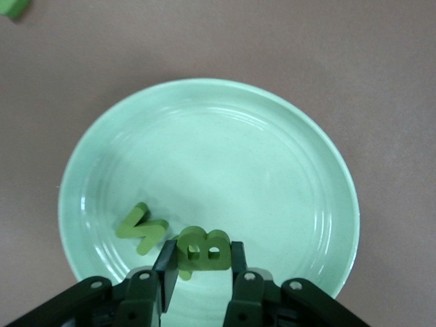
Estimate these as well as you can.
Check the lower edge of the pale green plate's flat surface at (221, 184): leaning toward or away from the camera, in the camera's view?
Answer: Away
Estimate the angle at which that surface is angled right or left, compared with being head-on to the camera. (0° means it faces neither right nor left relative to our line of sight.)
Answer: 3° left
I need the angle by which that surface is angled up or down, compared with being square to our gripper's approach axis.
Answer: 9° down
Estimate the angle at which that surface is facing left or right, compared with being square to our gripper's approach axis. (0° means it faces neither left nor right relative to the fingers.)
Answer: 3° left
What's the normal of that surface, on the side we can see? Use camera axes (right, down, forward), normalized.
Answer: [-0.07, 0.23, -0.97]
